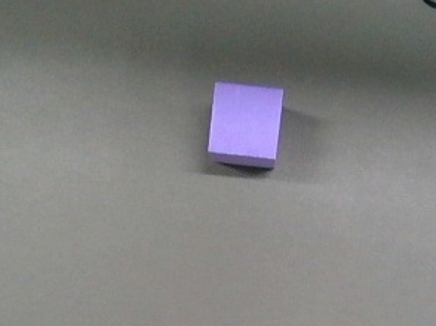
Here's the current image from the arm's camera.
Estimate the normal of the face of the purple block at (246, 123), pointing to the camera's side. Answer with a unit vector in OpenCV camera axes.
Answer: [-0.10, -0.15, -0.98]
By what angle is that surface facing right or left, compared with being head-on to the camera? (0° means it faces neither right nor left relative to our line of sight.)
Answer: 3° left
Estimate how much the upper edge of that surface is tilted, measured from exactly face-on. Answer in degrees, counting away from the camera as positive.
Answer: 12
